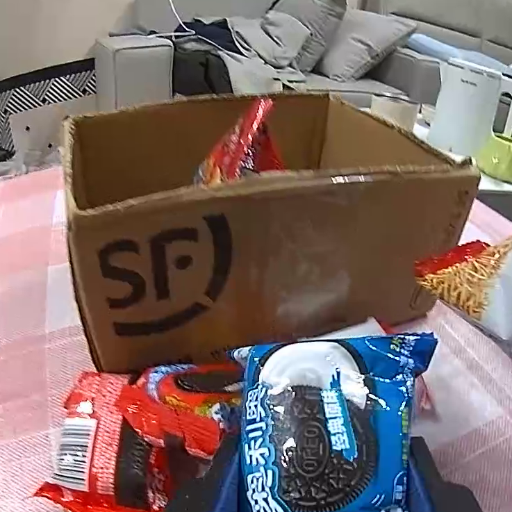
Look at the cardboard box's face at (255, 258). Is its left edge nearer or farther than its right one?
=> nearer
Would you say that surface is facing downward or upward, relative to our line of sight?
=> down
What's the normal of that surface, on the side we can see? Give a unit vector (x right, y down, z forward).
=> x=0.32, y=0.52, z=-0.79
